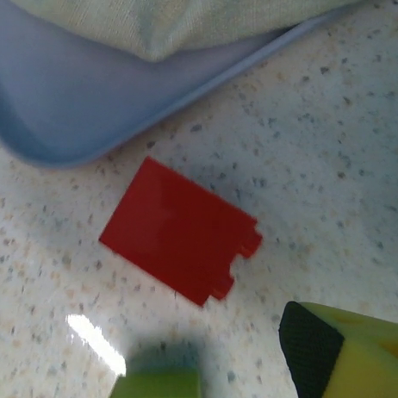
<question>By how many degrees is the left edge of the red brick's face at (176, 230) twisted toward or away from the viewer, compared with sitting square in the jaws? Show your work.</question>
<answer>Normal (right, down, forward): [0.00, 0.03, -1.00]
Line between the fingertips: [0.98, -0.01, 0.21]
Result: away by 12 deg</answer>
